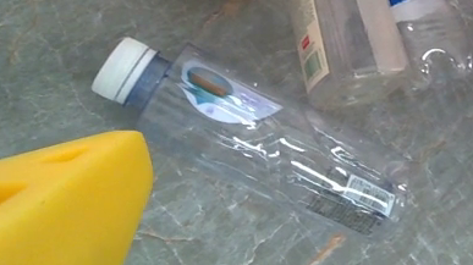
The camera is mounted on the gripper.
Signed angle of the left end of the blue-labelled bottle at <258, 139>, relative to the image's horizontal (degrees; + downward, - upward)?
-26
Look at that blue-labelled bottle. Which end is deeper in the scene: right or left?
Right
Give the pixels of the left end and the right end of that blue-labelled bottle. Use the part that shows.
<105, 62> and <406, 212>
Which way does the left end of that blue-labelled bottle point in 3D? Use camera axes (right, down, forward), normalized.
x=-0.88, y=-0.46, z=-0.09
